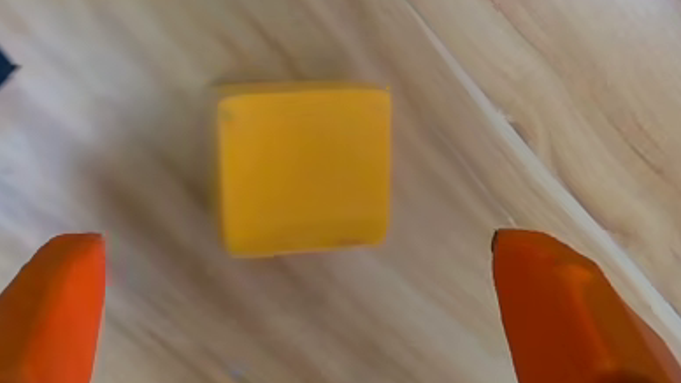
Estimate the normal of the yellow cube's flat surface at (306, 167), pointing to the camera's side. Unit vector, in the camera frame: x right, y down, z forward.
x=0.29, y=0.25, z=-0.92

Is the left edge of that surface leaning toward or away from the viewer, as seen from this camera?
Toward

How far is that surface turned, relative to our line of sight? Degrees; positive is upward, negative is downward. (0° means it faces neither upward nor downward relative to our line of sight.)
-13

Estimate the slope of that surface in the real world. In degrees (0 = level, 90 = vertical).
2°

